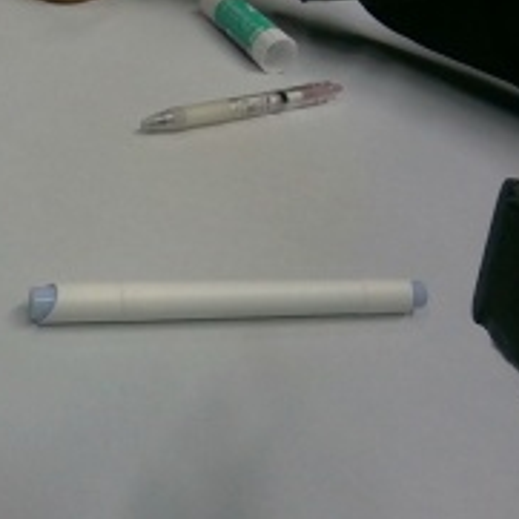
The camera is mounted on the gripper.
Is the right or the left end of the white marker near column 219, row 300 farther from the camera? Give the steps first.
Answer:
Ends: right column 426, row 296; left column 30, row 304
Axis, left to right (right, down, forward): [0.88, -0.01, 0.47]
Result: right
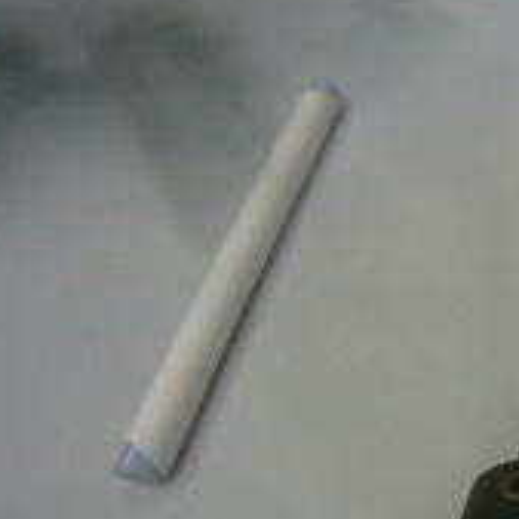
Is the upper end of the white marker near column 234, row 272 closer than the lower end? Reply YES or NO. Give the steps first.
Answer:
Ends: upper column 328, row 83; lower column 134, row 476
Axis, lower to upper (right, down, forward): [0.36, -0.79, 0.49]
Result: NO
